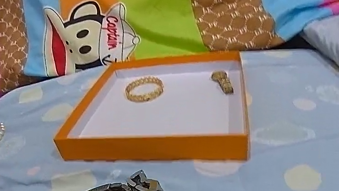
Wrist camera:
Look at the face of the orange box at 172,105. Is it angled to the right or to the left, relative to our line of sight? left
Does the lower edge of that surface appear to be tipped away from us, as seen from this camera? no
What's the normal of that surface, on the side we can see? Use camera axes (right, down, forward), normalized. x=-0.17, y=-0.85, z=-0.50
